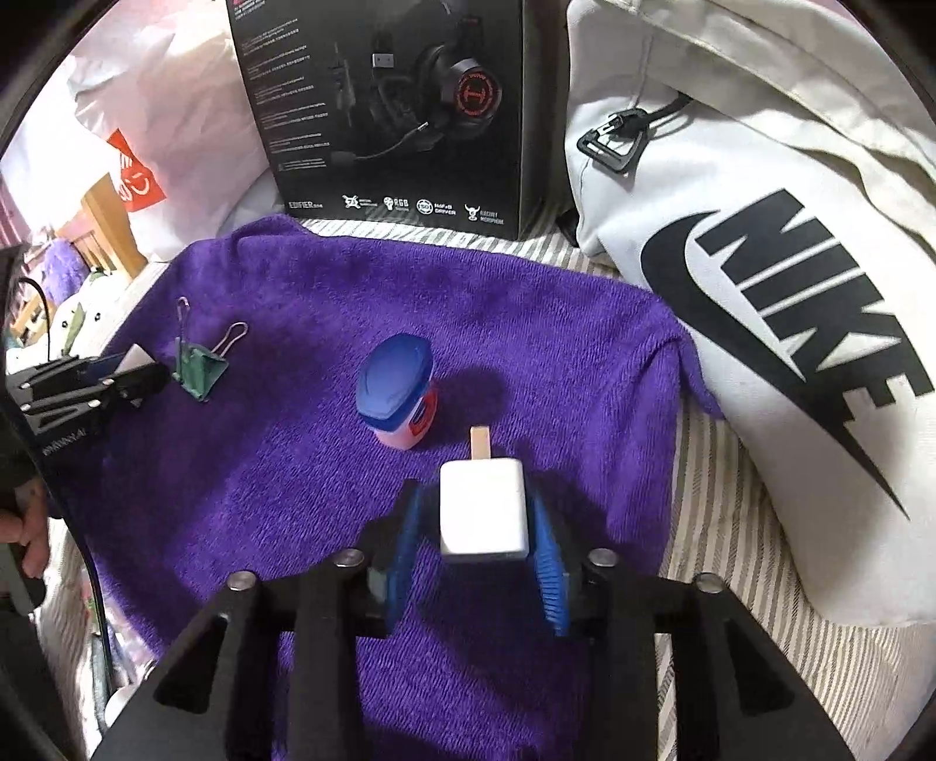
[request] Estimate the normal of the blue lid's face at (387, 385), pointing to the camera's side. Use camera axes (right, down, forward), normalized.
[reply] [-0.06, -0.48, -0.88]
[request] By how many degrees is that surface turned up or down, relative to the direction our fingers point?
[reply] 41 degrees up
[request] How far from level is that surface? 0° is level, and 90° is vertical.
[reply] 5 degrees
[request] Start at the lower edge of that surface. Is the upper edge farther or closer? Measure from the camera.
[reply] Farther
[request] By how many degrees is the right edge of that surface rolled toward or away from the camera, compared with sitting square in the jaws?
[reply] 3 degrees toward
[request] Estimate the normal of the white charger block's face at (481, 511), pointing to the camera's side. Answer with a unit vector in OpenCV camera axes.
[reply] [-0.12, -0.56, -0.82]
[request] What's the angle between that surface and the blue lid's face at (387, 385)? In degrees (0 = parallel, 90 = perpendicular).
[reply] 6 degrees
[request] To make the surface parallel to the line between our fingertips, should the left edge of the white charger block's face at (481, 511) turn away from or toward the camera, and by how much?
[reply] Turn it 6 degrees toward the camera
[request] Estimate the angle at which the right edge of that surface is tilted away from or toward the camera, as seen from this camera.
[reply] 5 degrees toward
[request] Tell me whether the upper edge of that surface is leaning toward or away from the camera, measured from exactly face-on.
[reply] Away
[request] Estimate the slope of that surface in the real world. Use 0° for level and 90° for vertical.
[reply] 3 degrees
